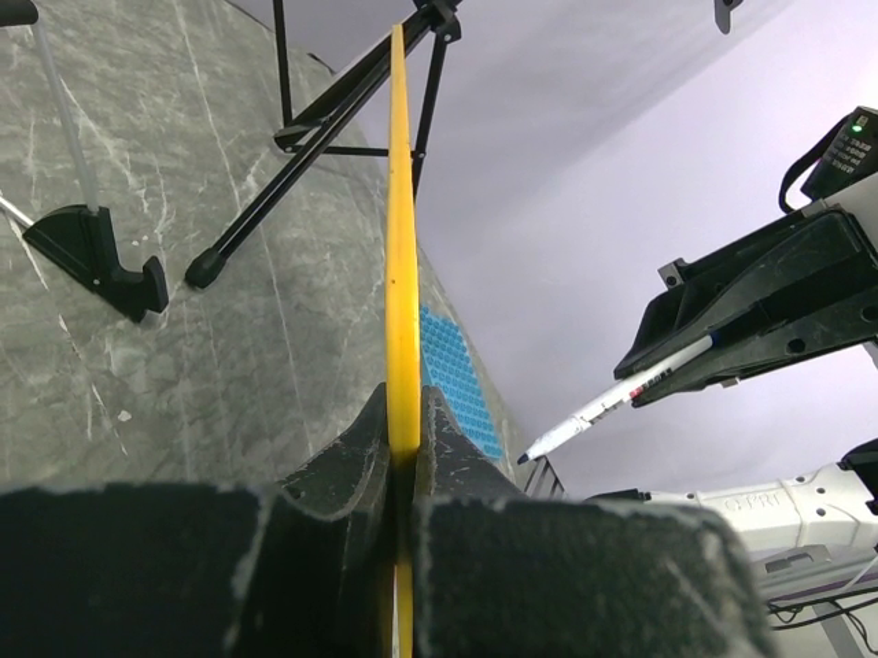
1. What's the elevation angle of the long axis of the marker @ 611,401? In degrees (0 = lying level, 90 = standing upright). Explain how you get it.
Ends: right 712,337; left 516,460
Axis, left to right (right, down, forward): x=0.85, y=-0.44, z=0.29
Up: x=0.82, y=-0.45, z=-0.34
Result: 53°
